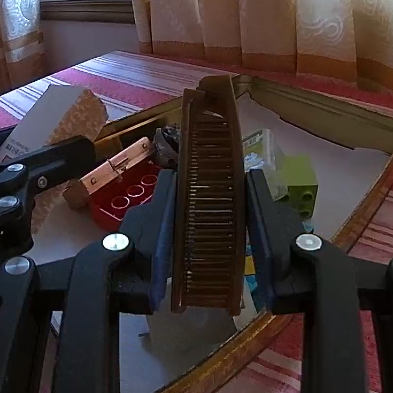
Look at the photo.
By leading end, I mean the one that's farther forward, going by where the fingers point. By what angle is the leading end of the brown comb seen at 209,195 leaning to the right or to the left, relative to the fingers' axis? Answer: 0 degrees
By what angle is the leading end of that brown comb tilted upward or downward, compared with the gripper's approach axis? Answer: 37 degrees up
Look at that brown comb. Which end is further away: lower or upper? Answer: upper
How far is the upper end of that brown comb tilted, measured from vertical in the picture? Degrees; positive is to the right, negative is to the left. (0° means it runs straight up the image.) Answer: 0
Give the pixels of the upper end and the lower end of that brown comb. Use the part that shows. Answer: 209,75 and 209,314
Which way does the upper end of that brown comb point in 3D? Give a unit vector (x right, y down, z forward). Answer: (0.02, -0.94, 0.35)
